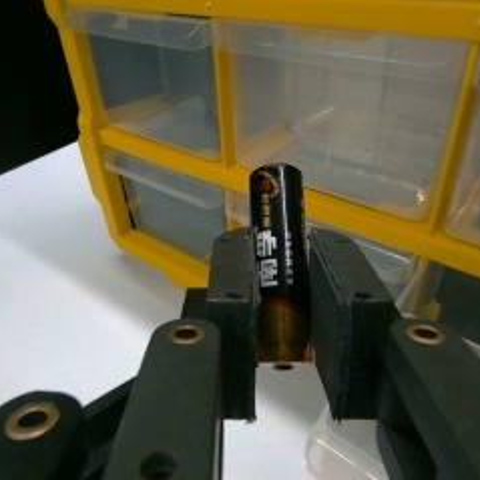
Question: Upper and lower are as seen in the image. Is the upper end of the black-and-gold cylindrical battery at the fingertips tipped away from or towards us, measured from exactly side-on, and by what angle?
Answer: Away by 6°

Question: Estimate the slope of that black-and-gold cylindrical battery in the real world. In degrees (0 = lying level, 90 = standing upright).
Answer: 44°

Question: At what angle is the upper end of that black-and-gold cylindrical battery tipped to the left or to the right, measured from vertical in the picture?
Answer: Left by 4°

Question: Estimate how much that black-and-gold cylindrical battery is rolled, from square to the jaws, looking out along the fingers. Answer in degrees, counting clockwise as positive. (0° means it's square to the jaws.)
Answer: -4

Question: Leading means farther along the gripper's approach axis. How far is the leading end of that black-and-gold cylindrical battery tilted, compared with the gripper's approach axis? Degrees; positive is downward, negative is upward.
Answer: -63

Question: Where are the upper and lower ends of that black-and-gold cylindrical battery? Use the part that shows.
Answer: (274,165) and (288,362)

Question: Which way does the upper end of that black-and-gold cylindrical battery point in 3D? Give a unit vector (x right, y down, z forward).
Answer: [-0.06, -0.99, 0.16]

